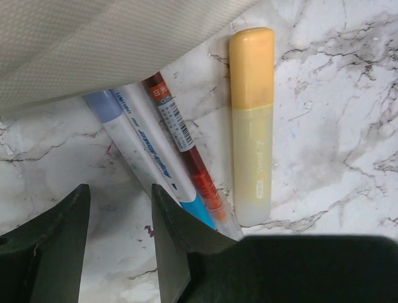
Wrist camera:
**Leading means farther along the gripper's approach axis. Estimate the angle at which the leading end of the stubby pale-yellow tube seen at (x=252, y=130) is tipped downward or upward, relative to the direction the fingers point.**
62° upward

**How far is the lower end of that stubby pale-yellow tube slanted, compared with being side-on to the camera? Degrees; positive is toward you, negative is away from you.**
-21

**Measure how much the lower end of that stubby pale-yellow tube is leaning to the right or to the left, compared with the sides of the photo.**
0°

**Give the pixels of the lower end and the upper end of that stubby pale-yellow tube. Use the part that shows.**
(x=252, y=226) and (x=251, y=28)

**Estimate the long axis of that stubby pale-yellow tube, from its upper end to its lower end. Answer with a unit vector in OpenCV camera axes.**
(0.08, 0.92, 0.38)

